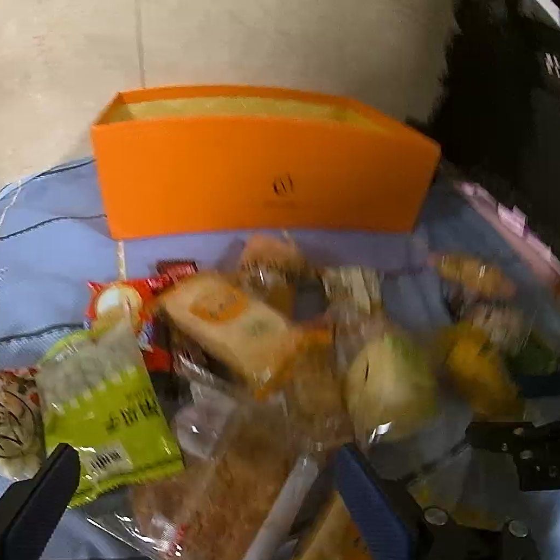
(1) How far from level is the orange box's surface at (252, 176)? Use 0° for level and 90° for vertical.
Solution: 90°.
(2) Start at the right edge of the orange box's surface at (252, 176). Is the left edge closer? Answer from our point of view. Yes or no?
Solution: Yes.
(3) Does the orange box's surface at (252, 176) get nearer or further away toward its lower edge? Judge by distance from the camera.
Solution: Further away.
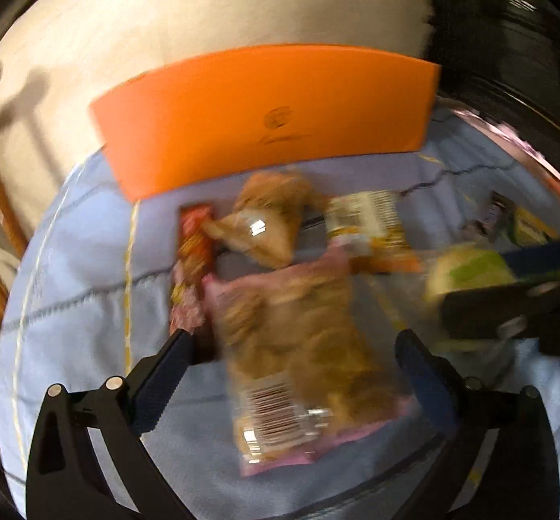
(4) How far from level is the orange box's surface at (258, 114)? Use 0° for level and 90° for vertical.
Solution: 90°.
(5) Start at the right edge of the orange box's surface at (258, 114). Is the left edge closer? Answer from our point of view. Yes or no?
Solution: Yes.
